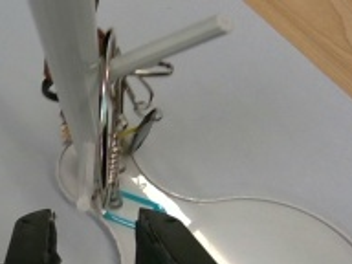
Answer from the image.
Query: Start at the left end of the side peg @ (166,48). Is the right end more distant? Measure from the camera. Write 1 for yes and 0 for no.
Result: 0
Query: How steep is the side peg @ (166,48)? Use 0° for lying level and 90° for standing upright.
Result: 32 degrees
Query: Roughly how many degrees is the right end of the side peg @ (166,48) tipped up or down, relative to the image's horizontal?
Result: Up by 23 degrees
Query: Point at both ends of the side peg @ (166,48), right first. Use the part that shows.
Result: (229,21) and (109,72)
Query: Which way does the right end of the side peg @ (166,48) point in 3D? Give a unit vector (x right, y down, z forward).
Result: [0.89, -0.22, -0.39]
